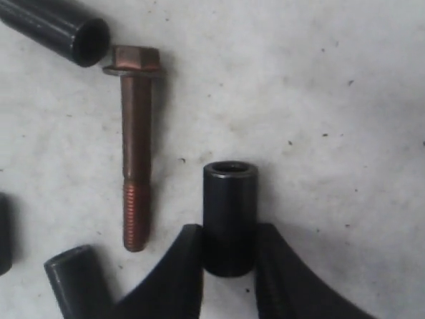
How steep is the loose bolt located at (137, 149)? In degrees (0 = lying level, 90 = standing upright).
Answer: 6°.
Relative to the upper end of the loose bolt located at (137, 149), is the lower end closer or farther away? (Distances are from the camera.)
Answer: Farther away.
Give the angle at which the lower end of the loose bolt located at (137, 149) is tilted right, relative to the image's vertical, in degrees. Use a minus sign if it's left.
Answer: 0
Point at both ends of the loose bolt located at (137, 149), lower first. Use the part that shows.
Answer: (137, 251) and (135, 46)
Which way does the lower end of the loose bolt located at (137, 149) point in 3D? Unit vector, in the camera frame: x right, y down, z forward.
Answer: x=-0.06, y=0.94, z=0.33
